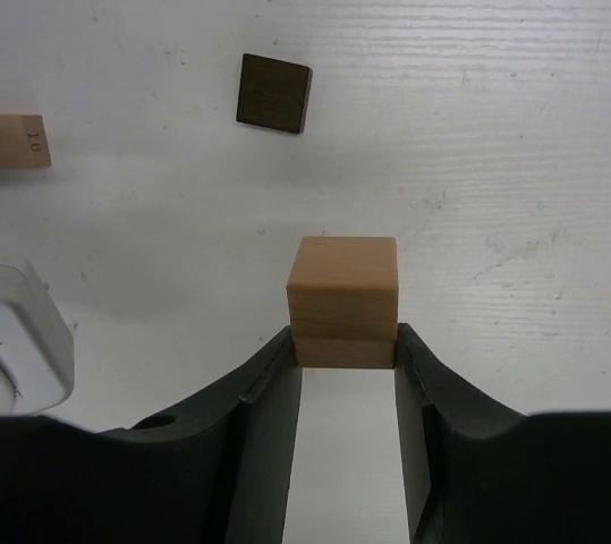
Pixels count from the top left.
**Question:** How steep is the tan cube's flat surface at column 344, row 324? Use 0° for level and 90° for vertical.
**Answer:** 6 deg

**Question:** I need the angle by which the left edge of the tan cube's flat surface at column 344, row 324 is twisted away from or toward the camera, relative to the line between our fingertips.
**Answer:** away by 2 deg

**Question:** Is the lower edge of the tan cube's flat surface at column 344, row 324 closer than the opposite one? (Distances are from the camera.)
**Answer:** nope

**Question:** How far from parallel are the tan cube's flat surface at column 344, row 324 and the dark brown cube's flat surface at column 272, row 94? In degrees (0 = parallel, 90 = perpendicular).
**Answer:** 7 deg

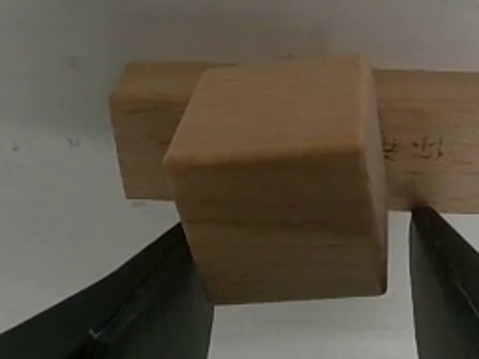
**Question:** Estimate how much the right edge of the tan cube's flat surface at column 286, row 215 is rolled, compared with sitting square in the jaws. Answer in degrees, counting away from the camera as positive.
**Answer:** -2

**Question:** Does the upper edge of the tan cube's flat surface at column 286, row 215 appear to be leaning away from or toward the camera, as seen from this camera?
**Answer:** toward

